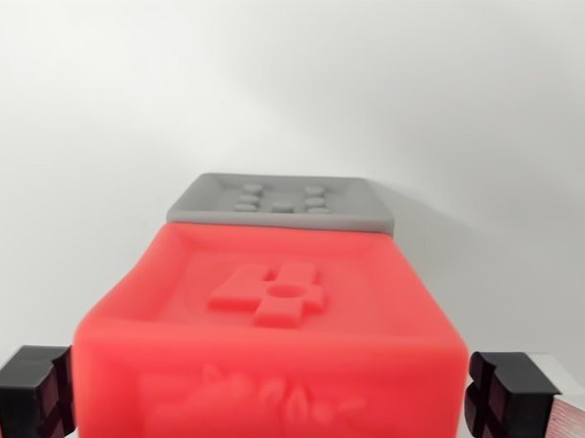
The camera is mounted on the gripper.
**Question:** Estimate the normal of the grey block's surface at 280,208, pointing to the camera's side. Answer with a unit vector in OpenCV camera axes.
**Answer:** (0.06, -0.96, -0.27)

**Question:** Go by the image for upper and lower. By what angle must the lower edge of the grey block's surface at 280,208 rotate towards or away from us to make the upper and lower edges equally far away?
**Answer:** Turn it away from us by 76 degrees

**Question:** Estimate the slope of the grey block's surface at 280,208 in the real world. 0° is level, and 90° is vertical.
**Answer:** 89 degrees

